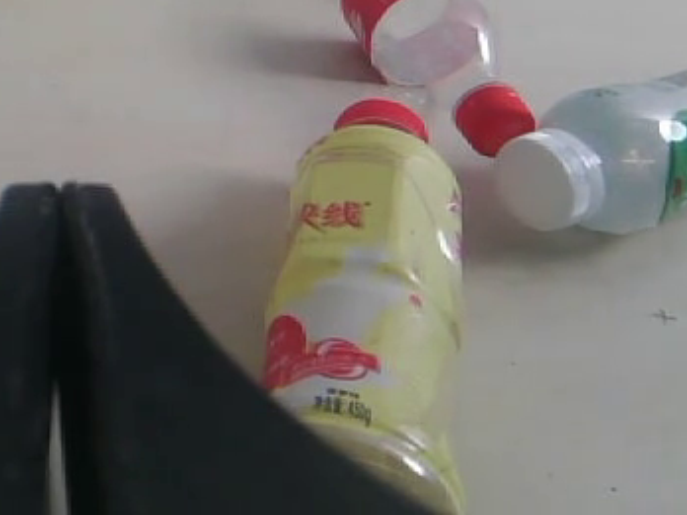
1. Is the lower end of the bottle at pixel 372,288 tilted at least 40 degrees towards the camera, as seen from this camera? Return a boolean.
true
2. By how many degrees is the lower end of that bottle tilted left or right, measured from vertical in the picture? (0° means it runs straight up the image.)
left by 3 degrees
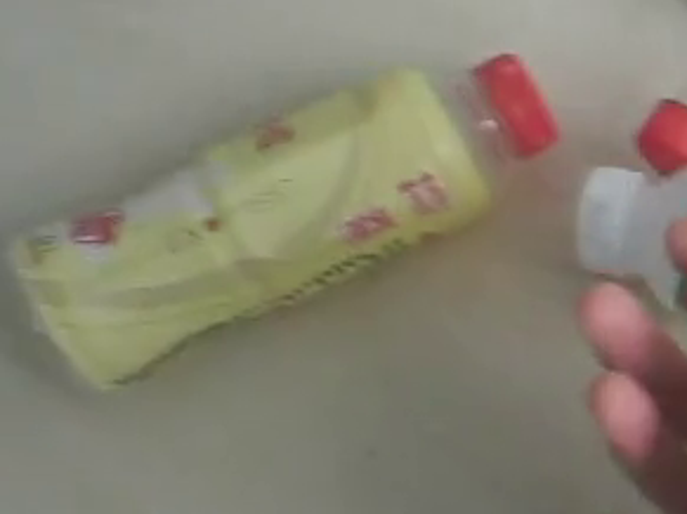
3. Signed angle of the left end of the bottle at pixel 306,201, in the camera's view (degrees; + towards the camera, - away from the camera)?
-5
